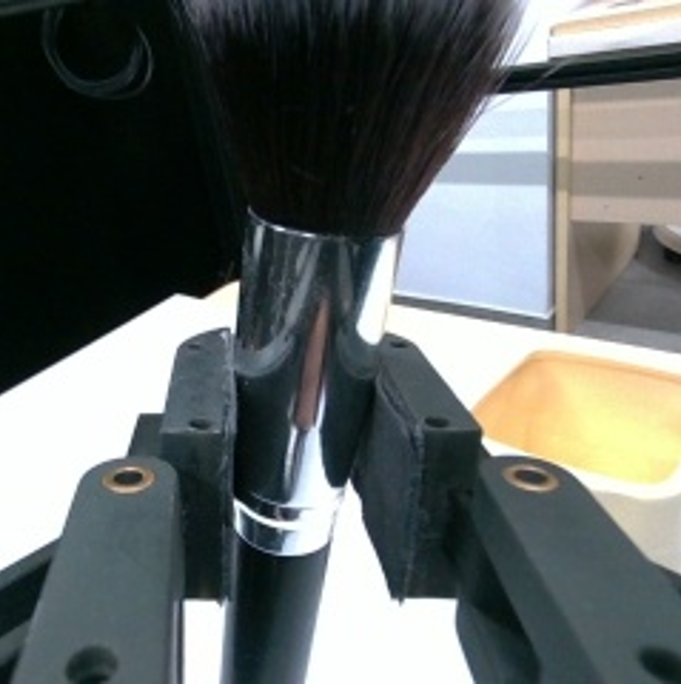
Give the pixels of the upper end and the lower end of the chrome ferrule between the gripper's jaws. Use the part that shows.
(x=322, y=225) and (x=276, y=553)
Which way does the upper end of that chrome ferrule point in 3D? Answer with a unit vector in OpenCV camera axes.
x=0.15, y=-0.90, z=-0.41
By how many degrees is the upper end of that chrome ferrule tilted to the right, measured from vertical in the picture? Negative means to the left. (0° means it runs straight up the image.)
8
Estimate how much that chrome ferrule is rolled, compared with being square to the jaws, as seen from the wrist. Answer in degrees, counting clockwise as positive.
4
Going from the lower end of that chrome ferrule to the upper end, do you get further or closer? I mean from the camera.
closer
